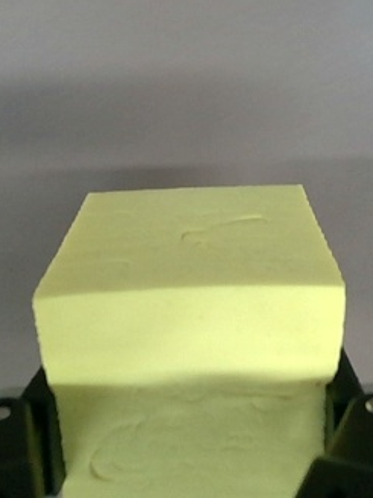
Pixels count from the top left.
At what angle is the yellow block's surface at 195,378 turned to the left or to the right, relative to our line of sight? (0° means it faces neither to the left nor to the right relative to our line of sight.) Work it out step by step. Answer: Normal (right, down, forward): [-0.02, 0.39, -0.92]
Result: 0°
